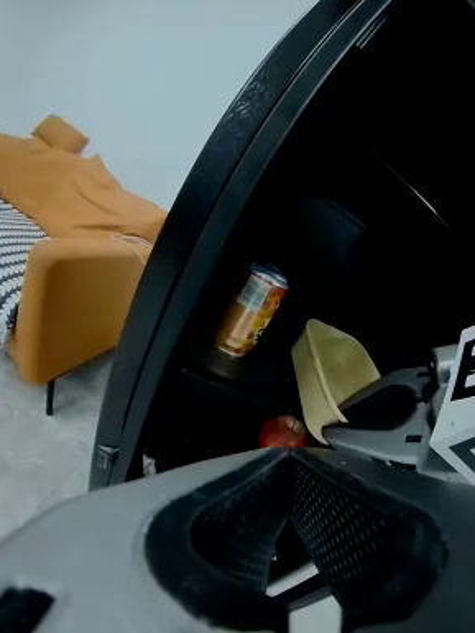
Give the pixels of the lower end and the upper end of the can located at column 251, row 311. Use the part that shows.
column 227, row 353 and column 276, row 269
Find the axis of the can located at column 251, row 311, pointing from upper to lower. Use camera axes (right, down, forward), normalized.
(-0.46, 0.82, 0.33)
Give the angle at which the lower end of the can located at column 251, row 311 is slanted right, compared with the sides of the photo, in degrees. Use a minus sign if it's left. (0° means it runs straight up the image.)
-30
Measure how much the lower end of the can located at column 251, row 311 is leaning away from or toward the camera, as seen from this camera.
17 degrees away.
